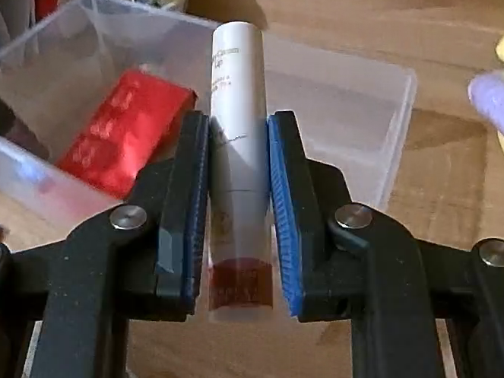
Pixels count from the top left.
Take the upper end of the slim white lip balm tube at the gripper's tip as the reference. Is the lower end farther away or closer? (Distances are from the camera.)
closer
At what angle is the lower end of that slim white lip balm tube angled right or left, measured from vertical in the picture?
1° right
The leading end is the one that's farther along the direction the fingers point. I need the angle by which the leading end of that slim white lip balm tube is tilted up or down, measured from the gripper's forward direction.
37° up
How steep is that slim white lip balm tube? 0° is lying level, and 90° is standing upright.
21°
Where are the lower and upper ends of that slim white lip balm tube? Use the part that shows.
(243, 316) and (237, 22)
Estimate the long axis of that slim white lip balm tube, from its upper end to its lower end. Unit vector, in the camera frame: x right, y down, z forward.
[0.03, 0.96, -0.28]
